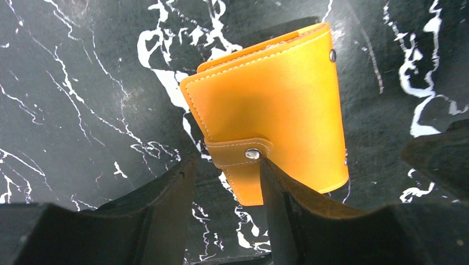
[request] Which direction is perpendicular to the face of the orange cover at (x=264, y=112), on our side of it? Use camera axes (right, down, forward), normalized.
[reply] (-0.03, 0.54, -0.84)
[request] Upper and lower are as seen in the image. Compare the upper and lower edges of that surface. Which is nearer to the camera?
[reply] The upper edge
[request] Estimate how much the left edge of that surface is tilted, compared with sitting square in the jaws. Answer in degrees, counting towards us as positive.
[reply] -3
